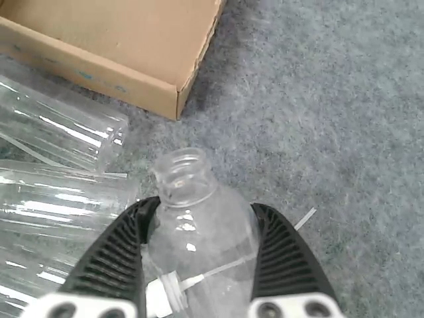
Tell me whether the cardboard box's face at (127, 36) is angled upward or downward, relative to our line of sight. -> upward
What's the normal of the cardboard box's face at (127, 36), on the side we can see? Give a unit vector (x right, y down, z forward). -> (0.07, -0.19, -0.98)
